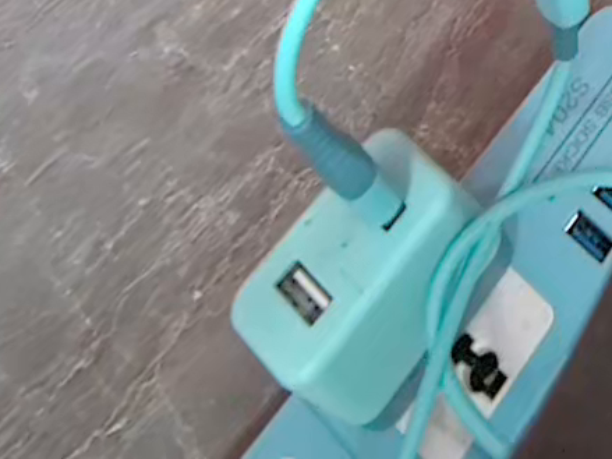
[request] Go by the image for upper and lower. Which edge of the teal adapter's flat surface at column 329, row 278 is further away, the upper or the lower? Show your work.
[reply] Normal (right, down, forward): (-0.44, -0.27, -0.86)
Result: The upper edge.
